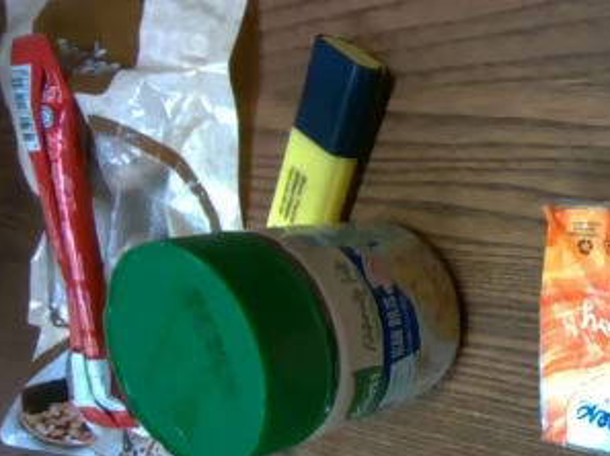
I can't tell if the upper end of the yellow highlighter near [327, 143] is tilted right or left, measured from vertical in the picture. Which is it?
right

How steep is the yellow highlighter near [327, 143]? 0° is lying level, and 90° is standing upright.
0 degrees

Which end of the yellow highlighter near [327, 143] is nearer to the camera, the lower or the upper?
the upper end

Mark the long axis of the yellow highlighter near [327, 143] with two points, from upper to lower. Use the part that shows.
[360, 48] and [296, 235]

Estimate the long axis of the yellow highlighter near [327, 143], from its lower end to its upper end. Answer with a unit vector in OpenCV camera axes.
(0.29, -0.84, -0.46)

